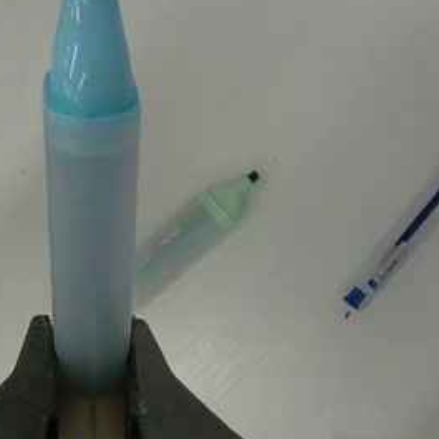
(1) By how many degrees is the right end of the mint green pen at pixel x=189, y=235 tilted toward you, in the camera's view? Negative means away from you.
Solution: 6
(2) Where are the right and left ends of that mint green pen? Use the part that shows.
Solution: x=256, y=172 and x=124, y=297
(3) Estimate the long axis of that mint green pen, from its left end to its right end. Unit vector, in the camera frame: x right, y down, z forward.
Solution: (0.72, -0.69, -0.05)
